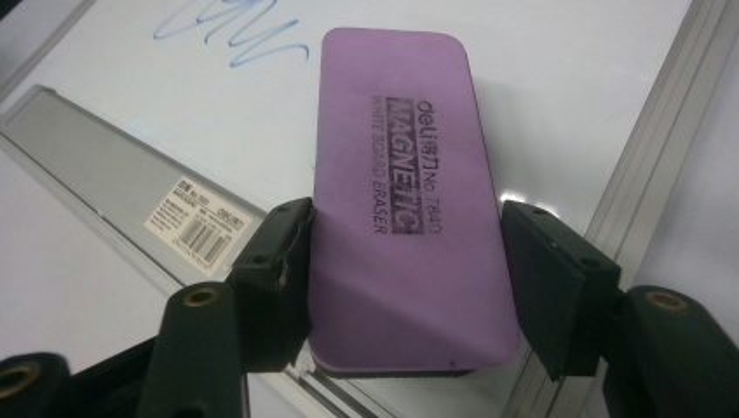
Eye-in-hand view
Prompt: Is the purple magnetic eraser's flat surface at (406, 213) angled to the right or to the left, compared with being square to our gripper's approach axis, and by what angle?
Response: 4° to the right

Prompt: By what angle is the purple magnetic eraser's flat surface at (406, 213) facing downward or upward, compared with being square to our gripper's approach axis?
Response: 45° upward

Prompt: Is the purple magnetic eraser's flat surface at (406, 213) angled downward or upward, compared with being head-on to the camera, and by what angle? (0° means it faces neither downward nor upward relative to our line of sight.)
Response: 26° upward

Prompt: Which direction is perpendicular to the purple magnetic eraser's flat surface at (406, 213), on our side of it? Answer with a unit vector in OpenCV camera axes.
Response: [0.06, -0.45, -0.89]

